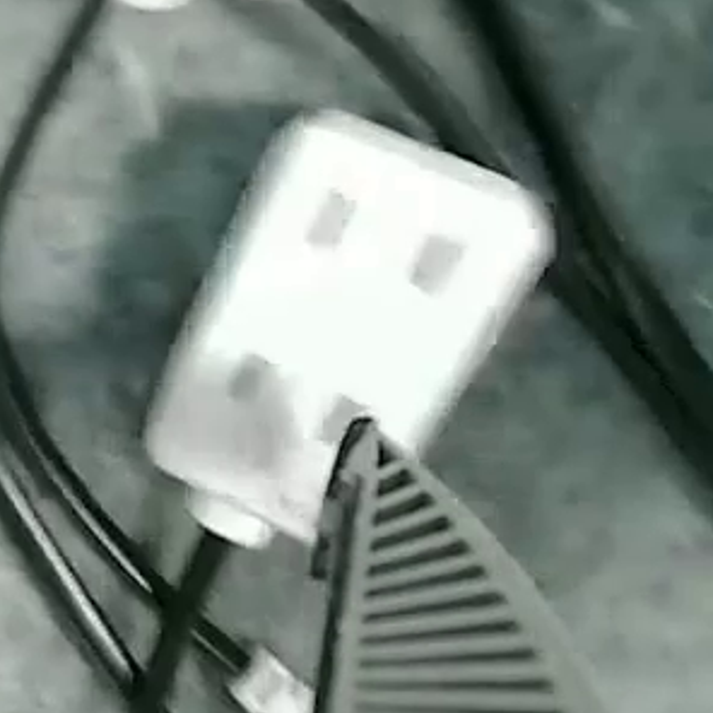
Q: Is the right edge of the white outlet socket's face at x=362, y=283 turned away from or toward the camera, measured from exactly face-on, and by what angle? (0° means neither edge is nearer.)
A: 1 degree toward the camera.
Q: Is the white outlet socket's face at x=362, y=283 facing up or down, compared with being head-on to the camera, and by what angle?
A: 19 degrees down.
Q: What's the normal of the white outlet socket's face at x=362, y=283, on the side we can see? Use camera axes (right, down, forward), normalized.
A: [-0.03, 0.39, -0.92]
